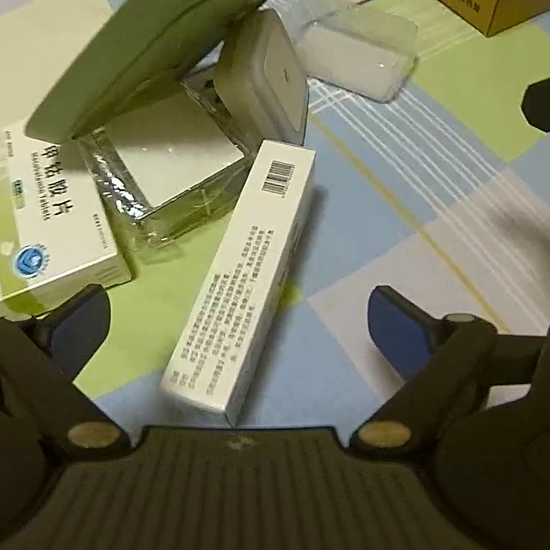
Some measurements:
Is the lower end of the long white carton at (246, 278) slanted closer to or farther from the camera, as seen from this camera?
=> Closer
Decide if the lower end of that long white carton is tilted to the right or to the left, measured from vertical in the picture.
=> Left
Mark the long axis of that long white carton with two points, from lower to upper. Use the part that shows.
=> (197, 412) and (293, 143)
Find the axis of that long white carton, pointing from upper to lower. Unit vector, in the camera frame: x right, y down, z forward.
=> (-0.28, 0.87, -0.42)
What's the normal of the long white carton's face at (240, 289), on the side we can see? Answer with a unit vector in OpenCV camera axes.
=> (-0.02, -0.45, -0.89)
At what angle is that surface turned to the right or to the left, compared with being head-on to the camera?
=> Left by 5°
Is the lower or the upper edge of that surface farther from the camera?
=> Upper
